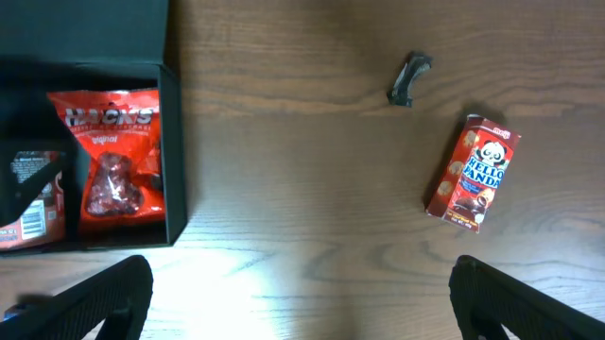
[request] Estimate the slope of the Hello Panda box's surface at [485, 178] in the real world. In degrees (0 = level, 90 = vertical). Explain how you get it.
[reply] Normal (right, down, forward): (-0.02, 0.04, -1.00)
Up: (0.17, 0.09, -0.98)
Result: 11 degrees
